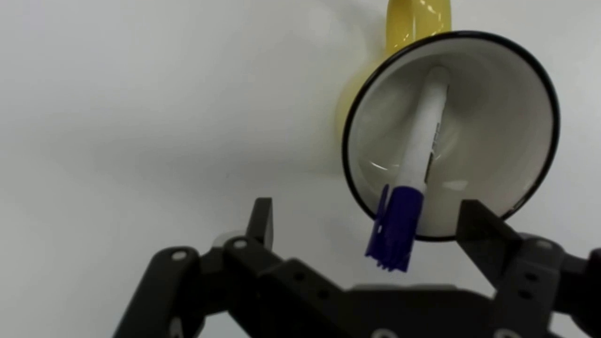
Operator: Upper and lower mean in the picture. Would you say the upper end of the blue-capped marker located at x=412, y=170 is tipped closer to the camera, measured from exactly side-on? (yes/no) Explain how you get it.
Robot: Ends: upper x=441, y=66; lower x=386, y=269
Axis, lower to upper (right, down, forward): (0.37, -0.80, 0.48)
Result: no
